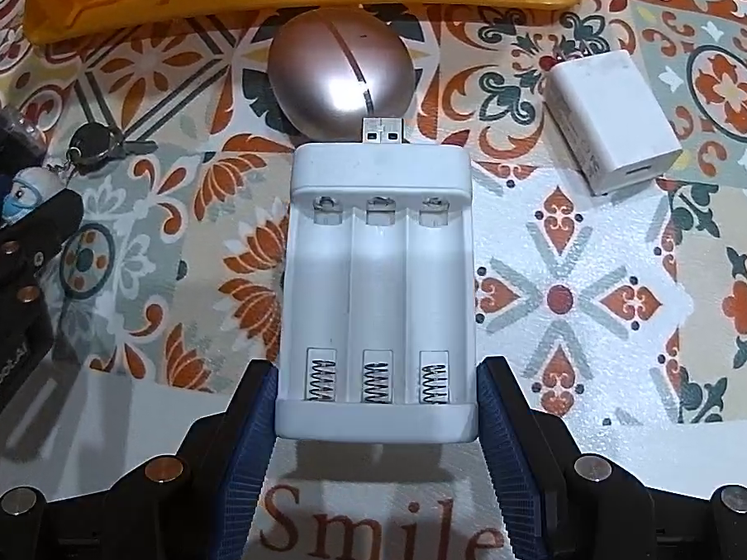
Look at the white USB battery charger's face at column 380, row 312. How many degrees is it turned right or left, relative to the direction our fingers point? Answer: left by 2°
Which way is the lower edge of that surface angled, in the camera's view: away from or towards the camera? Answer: towards
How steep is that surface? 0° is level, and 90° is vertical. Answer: 4°
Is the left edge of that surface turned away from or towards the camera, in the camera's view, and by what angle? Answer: away by 1°
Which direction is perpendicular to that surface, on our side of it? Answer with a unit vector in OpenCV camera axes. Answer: [-0.03, -0.28, -0.96]
